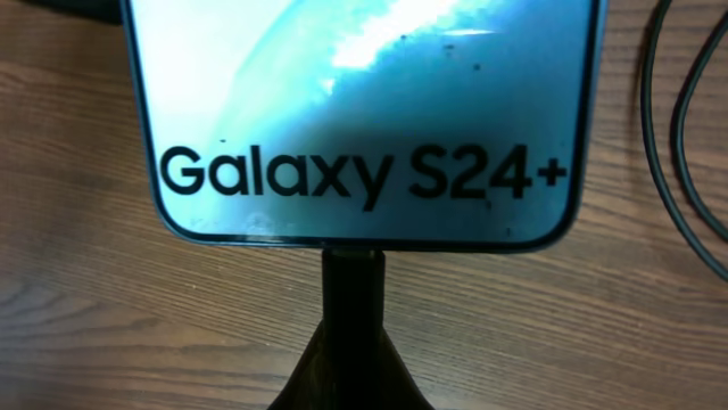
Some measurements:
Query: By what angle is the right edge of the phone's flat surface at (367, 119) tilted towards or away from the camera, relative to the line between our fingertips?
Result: 6 degrees towards the camera
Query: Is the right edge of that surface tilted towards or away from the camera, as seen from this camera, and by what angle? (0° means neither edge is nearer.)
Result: 5 degrees towards the camera
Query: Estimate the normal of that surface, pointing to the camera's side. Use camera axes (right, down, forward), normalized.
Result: x=-0.10, y=0.23, z=-0.97
